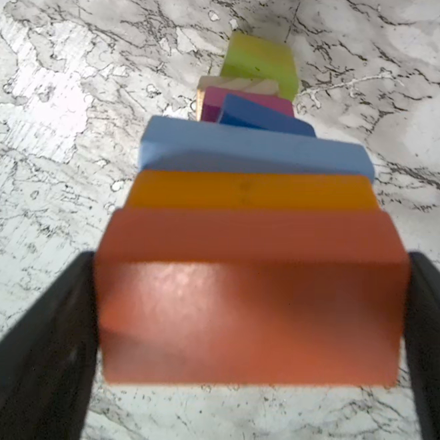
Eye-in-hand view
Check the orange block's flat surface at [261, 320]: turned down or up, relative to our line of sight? Down.
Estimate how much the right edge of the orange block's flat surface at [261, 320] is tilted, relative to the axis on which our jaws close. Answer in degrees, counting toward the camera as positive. 0
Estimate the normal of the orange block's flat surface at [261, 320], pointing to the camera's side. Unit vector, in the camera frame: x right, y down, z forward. [-0.06, 0.56, -0.83]
